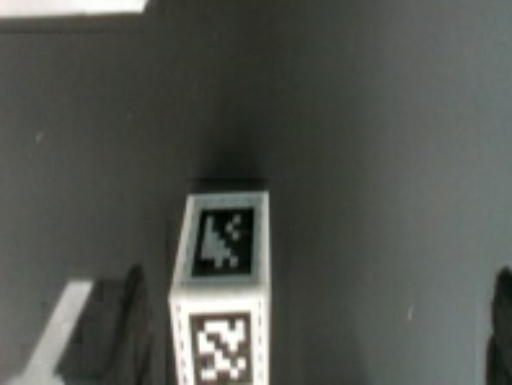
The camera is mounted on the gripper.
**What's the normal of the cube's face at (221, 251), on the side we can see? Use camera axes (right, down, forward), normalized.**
x=-0.04, y=-0.79, z=-0.61

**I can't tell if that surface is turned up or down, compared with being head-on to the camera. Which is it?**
Up

